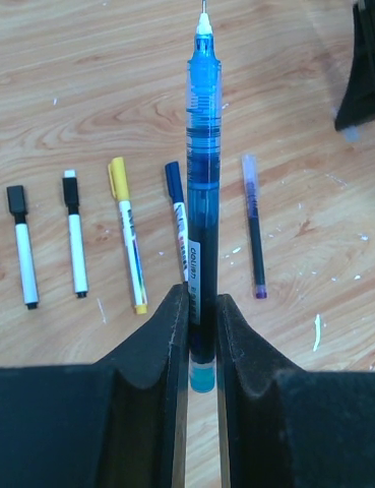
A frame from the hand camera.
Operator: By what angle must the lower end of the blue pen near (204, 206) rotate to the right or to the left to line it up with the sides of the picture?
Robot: 0 degrees.
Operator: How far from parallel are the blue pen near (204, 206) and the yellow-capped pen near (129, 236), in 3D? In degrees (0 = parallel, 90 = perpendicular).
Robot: 36 degrees.
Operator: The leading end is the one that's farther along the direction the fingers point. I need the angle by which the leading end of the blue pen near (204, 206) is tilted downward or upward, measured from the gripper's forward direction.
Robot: Upward by 62 degrees.
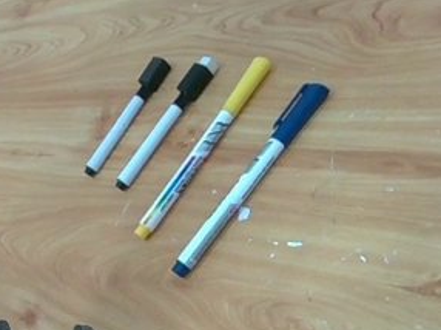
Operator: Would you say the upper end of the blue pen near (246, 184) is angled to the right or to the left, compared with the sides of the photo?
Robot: To the right.
